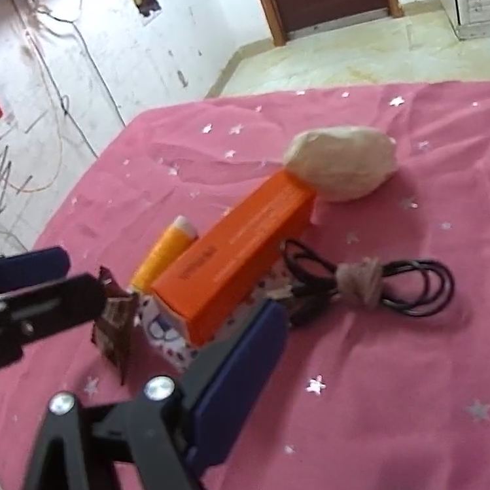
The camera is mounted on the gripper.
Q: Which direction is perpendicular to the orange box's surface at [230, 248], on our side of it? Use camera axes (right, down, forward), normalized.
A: (0.00, -0.62, -0.79)
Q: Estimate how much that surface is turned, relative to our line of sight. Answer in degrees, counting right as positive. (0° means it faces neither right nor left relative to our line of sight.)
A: -2
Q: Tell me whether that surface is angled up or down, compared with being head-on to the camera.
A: Up
